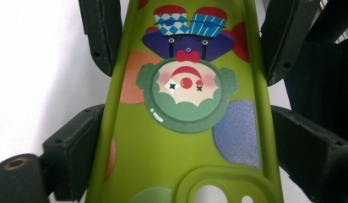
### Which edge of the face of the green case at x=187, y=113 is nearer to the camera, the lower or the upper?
the lower edge

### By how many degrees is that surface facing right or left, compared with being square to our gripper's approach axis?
left by 3 degrees

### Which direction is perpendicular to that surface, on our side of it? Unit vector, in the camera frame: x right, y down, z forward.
(-0.01, -0.38, -0.93)

